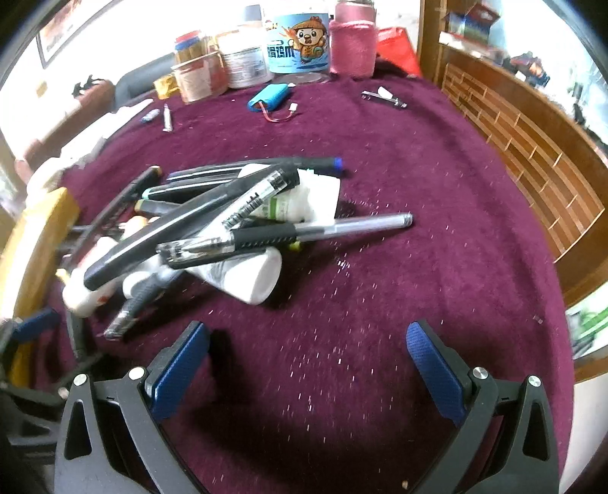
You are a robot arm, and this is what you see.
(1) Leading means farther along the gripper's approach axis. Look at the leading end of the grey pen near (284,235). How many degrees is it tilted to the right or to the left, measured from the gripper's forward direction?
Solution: right by 63 degrees
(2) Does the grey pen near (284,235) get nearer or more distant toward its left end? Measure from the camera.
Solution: nearer
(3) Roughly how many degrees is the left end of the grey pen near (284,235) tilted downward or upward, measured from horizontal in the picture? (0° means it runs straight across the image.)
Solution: down by 9 degrees
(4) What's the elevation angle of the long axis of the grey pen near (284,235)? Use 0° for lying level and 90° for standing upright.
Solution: 19 degrees
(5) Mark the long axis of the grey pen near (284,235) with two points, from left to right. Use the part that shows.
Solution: (158,257) and (412,218)
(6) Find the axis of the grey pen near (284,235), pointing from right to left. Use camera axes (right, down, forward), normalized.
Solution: [-0.89, 0.16, -0.42]
